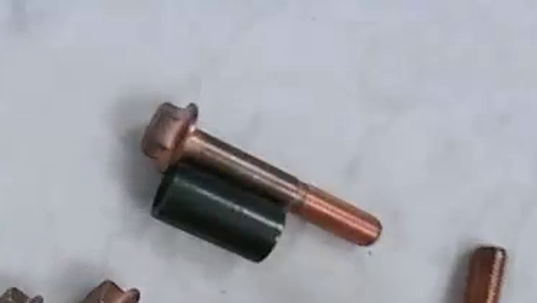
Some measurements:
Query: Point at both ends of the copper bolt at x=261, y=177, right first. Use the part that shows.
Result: x=378, y=236 and x=150, y=121
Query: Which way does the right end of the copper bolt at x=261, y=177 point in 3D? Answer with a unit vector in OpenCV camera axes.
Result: (0.83, 0.45, 0.33)
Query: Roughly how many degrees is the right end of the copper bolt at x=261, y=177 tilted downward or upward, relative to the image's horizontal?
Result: 27° down
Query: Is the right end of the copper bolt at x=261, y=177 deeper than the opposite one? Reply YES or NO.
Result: YES
